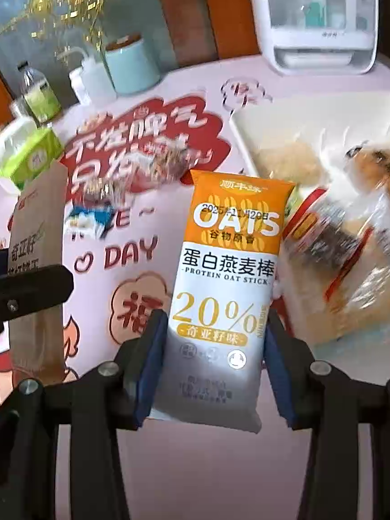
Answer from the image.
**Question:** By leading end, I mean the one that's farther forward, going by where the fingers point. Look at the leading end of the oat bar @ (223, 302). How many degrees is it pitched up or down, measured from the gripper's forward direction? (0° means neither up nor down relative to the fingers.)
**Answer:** up by 60°

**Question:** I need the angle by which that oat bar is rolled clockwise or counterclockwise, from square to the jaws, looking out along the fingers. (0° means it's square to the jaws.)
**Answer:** clockwise by 12°

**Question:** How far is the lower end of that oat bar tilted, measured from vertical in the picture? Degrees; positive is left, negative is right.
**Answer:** 10

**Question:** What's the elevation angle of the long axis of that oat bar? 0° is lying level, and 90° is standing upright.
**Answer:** 14°

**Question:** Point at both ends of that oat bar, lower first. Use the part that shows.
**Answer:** (199, 427) and (244, 174)

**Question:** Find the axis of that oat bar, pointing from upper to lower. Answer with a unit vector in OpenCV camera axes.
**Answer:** [-0.19, 0.96, -0.20]

